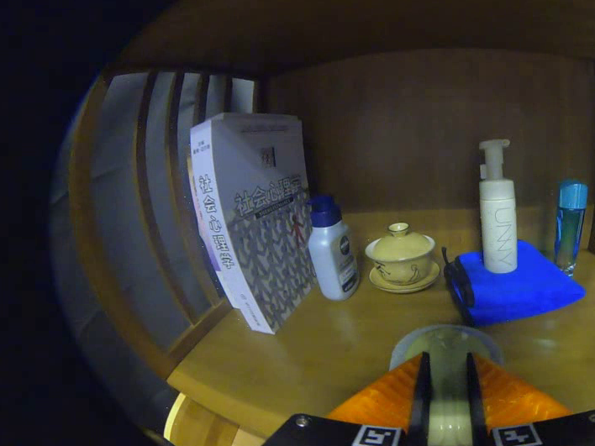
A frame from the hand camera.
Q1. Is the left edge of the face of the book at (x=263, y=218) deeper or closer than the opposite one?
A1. Closer

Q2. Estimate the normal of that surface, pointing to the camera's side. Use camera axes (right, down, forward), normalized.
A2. x=0.84, y=-0.06, z=-0.54

